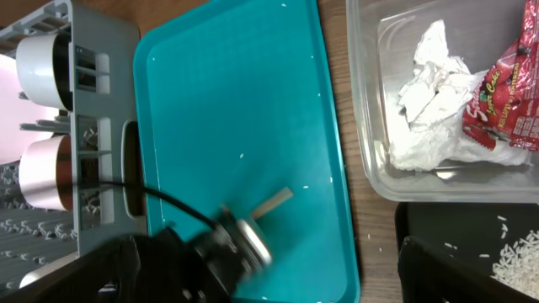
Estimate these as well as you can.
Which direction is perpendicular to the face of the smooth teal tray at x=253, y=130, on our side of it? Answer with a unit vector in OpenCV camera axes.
(-0.44, -0.01, -0.90)
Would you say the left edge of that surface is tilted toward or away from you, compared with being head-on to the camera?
Away.
